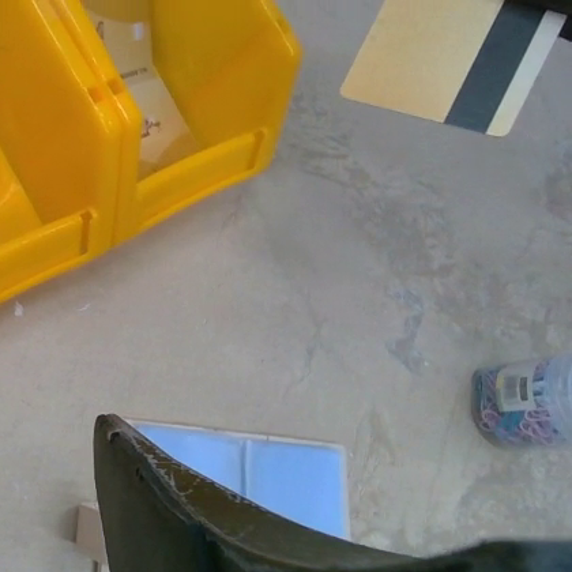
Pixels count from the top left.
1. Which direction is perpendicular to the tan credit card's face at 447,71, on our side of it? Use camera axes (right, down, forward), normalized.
(0.09, -0.24, -0.97)
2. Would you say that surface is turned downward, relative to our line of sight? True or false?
false
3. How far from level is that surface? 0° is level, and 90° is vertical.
40 degrees
